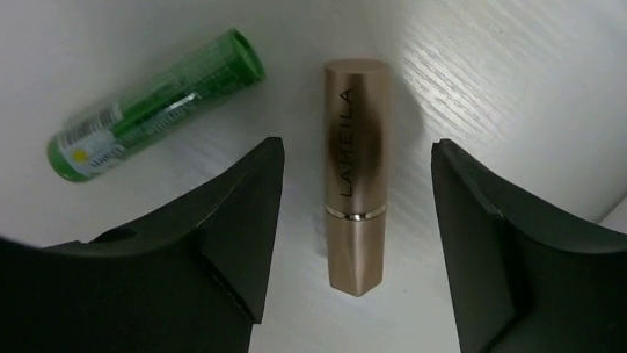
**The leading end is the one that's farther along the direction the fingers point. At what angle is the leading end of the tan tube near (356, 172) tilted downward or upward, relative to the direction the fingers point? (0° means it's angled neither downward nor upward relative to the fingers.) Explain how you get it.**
Ends: upper (359, 59); lower (353, 295)
Axis, lower to upper (right, down, forward): (-0.01, -0.89, -0.45)
Fingers: (0.05, -0.87, 0.48)
Result: Upward by 56 degrees

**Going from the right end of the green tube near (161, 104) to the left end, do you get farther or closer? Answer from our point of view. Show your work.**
Ends: left (56, 171); right (251, 47)
Axis, right to left (right, down, forward): (-0.84, 0.50, 0.23)
Result: Farther

